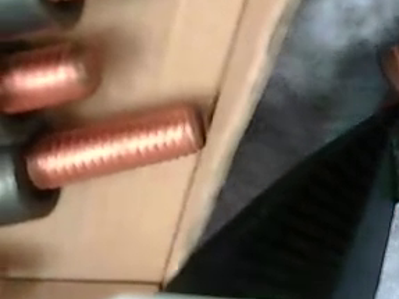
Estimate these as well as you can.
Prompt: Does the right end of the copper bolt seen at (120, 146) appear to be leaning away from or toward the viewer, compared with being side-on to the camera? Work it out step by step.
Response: Ends: right (203, 125); left (26, 169)
Axis, left to right (right, down, forward): (0.96, -0.22, -0.18)
Result: Toward the viewer

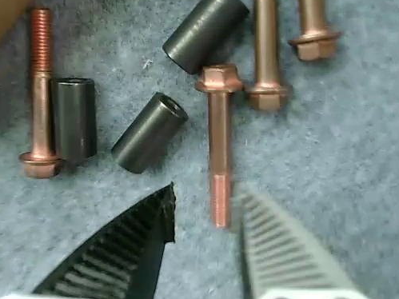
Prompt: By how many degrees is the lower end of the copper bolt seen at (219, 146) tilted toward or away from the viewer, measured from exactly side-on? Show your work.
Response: Ends: lower (221, 227); upper (218, 65)
Axis, upper to lower (right, down, forward): (0.03, 0.93, 0.38)
Result: Away from the viewer by 23 degrees

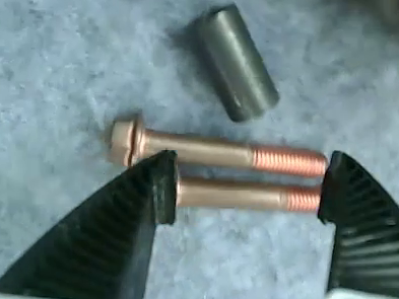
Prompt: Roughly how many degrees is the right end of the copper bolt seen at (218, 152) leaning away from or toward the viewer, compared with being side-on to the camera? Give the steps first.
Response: Ends: right (327, 168); left (110, 136)
Axis, left to right (right, down, forward): (0.97, 0.14, 0.20)
Result: Away from the viewer by 14 degrees

